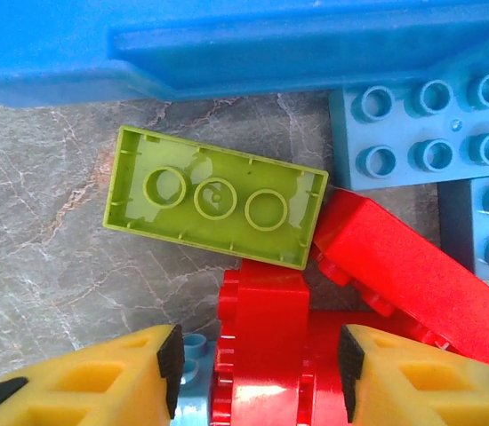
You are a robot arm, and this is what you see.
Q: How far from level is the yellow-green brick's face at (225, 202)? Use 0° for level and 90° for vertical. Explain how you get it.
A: Normal (right, down, forward): (-0.05, 0.11, -0.99)
Up: (-0.03, 0.14, -0.99)
Result: 2°
